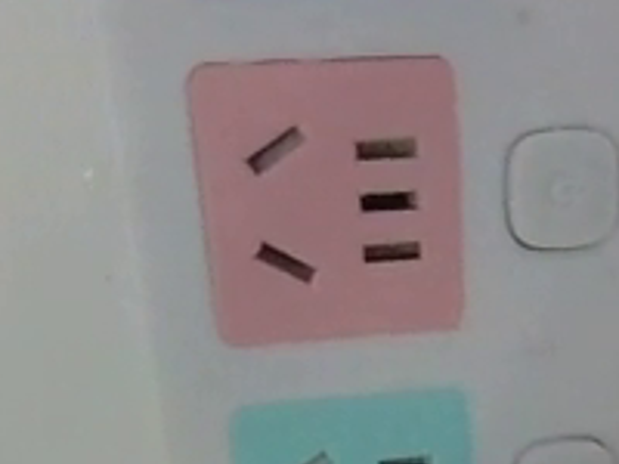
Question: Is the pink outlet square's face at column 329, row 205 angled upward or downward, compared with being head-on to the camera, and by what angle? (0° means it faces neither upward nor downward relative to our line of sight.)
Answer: 3 degrees downward

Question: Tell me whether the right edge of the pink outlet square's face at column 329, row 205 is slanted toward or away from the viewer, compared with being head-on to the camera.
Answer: away from the viewer

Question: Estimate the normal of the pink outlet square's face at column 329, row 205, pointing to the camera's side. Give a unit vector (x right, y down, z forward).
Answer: (0.16, 0.07, -0.98)

